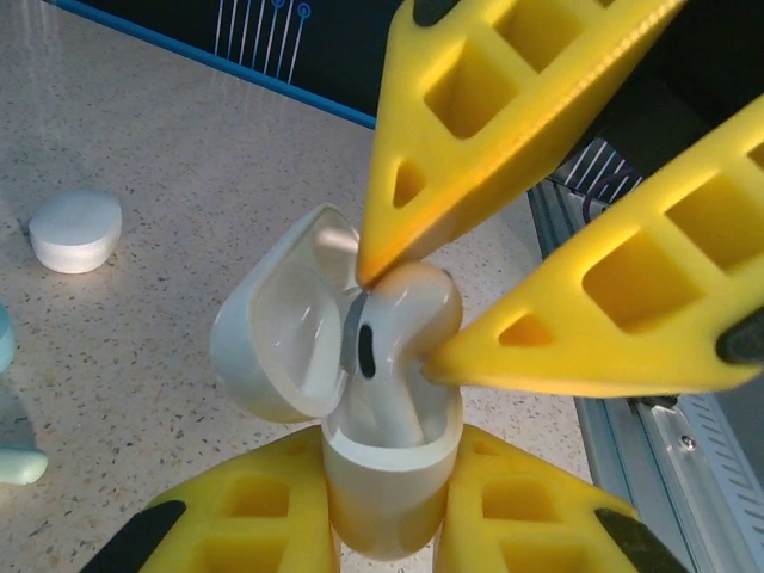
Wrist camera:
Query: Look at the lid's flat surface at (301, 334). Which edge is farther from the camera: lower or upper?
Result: Upper
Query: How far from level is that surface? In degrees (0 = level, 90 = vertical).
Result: 35°
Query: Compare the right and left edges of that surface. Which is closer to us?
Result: Left
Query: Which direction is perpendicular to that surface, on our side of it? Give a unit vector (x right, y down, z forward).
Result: x=0.80, y=-0.50, z=-0.33
